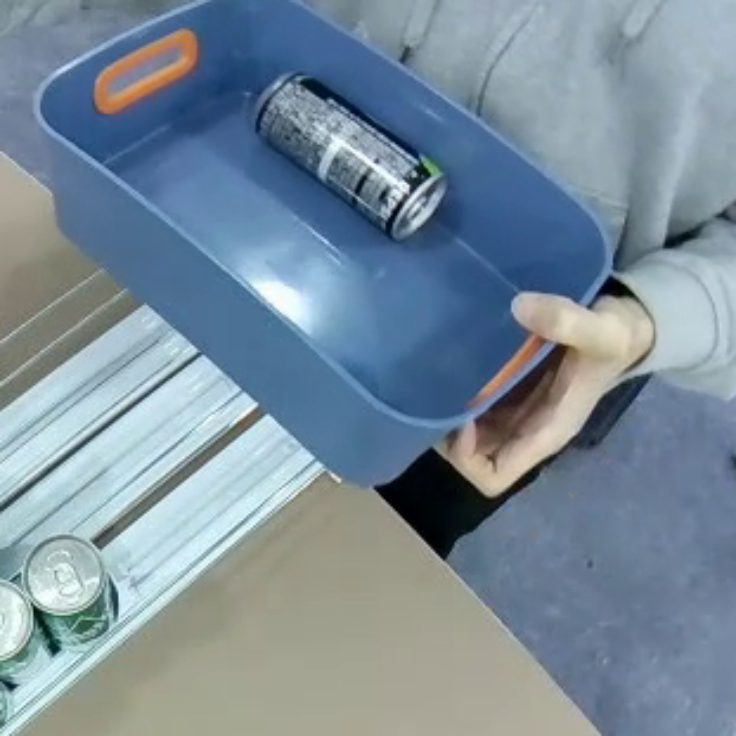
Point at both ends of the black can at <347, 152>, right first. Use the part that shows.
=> <428, 217> and <263, 91>
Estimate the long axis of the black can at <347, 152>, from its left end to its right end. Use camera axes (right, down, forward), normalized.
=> x=0.72, y=0.67, z=-0.19
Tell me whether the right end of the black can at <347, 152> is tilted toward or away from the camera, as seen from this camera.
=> toward
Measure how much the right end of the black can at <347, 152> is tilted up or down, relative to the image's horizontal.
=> down by 37°
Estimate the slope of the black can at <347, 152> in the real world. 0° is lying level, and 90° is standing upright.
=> 0°
